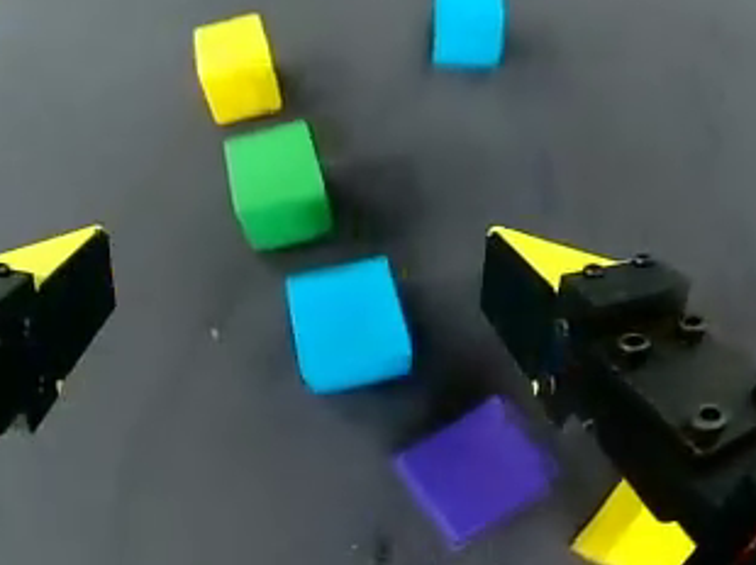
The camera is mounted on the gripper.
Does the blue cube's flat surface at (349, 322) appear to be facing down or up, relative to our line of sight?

Up

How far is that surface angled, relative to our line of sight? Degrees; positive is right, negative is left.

-4

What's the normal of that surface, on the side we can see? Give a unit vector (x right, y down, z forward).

(-0.02, -0.33, -0.94)

